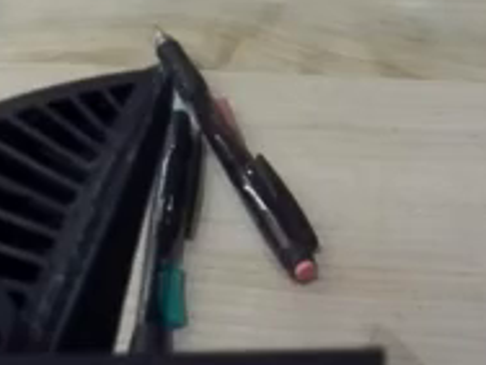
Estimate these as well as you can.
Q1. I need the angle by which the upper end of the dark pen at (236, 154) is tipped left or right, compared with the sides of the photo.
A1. Left by 34°.

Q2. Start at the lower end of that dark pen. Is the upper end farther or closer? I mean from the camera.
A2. Farther.

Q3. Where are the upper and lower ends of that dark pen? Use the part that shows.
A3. (155, 34) and (318, 275)

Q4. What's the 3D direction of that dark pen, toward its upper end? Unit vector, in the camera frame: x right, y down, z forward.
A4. (-0.45, -0.66, 0.61)

